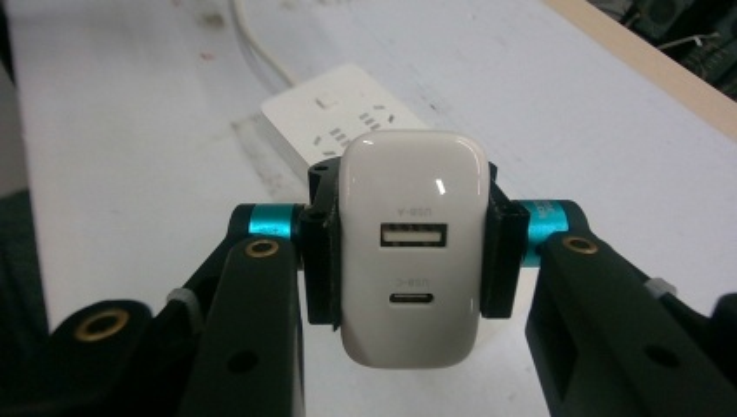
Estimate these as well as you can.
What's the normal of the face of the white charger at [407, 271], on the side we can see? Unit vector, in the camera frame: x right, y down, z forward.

(-0.02, 0.17, -0.98)

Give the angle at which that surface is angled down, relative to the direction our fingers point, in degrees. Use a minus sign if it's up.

-8

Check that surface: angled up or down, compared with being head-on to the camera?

Down.

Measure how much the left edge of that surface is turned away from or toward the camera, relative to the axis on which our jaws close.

1° away.

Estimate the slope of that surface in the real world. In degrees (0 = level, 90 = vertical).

43°.

